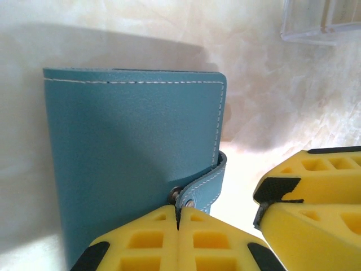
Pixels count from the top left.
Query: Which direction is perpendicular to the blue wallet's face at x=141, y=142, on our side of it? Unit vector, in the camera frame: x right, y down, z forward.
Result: x=0.62, y=0.27, z=-0.74
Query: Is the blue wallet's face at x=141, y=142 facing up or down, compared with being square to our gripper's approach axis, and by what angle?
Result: Up by 6°.
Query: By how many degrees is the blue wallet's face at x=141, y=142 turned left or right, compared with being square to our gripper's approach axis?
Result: Right by 38°.
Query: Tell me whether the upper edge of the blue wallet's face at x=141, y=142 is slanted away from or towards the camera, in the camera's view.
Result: Towards the camera.
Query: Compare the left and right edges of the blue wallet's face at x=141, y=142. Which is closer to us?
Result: The left edge.
